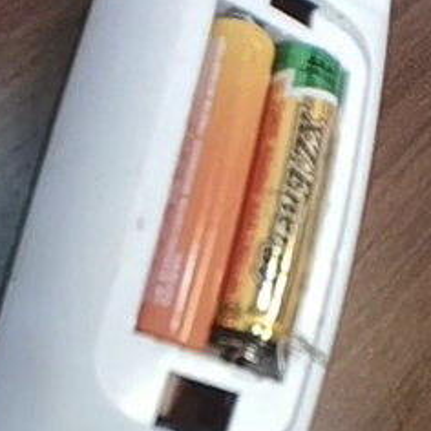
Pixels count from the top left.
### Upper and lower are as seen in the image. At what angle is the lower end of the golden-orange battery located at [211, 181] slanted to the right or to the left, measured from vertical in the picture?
14° left.

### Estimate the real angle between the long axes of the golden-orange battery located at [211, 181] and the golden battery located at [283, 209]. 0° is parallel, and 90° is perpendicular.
1°.

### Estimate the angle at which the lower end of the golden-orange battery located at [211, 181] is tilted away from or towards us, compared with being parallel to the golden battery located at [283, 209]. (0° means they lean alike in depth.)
1° towards.

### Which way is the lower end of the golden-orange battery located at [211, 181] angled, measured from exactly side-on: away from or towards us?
Towards.

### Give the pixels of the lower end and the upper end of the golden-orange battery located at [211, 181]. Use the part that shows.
[168, 341] and [249, 19]

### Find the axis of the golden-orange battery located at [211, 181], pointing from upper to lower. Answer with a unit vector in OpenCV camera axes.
x=-0.25, y=0.93, z=-0.28

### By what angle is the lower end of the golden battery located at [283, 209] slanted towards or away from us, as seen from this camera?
19° towards.

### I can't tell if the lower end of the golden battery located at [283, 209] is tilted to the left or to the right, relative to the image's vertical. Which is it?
Left.

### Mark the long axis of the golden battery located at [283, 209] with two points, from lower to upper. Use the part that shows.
[245, 368] and [312, 46]

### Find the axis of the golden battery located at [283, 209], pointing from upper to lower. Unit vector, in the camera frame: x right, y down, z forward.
x=-0.23, y=0.94, z=-0.27

